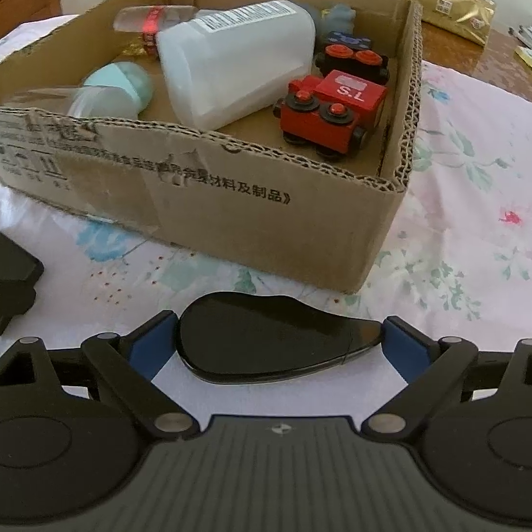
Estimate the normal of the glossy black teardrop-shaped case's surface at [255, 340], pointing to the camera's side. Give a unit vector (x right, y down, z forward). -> (0.05, -0.53, -0.85)
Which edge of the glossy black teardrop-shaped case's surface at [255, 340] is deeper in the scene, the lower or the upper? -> the upper edge
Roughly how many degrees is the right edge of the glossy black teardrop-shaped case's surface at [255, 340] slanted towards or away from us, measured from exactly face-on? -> 1 degree away from us
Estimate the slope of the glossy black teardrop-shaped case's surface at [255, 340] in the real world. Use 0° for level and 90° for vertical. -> 4 degrees
